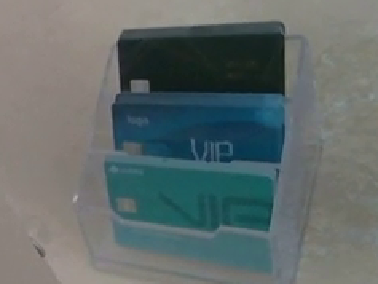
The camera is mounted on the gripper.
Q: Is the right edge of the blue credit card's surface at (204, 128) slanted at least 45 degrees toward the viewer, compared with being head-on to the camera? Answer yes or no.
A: no
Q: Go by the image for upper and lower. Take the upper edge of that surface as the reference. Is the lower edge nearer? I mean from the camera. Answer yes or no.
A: no
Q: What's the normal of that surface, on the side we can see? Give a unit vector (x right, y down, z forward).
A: x=-0.37, y=0.27, z=-0.89
